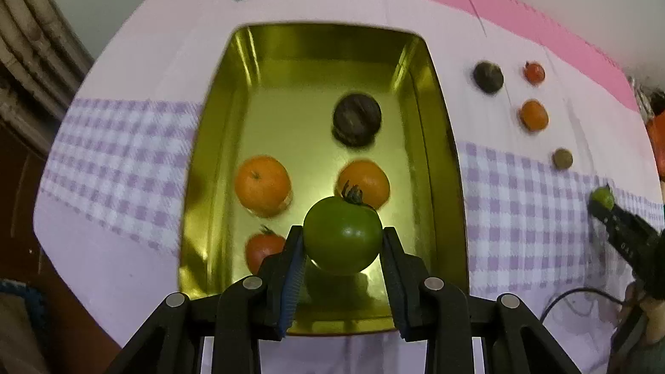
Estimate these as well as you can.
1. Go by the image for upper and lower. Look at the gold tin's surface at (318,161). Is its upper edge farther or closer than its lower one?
Farther
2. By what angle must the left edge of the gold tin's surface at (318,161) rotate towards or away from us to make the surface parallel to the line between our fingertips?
Turn it away from us by 5°
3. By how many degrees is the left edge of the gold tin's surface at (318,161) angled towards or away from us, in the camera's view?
Towards by 1°
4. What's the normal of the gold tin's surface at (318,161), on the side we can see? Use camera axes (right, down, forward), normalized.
x=0.07, y=-0.29, z=-0.95
